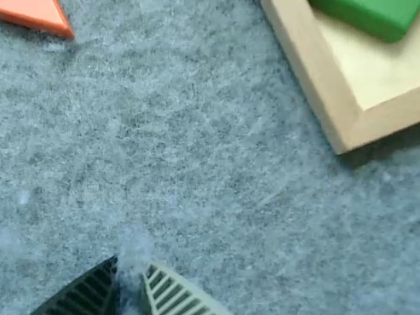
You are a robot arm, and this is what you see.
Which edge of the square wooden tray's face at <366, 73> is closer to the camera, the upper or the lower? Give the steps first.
Normal (right, down, forward): x=0.06, y=-0.18, z=-0.98
Result: lower
